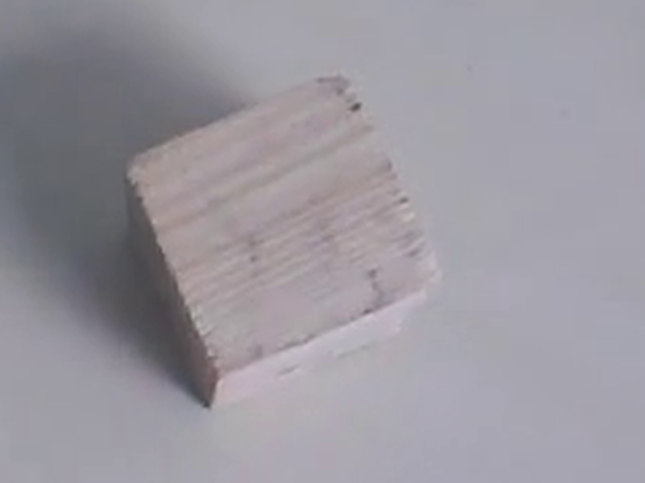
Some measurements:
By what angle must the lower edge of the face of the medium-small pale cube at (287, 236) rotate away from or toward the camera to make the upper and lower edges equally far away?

Turn it away from the camera by 17 deg.

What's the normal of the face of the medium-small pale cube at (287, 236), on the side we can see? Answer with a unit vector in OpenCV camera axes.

[0.11, -0.28, -0.95]

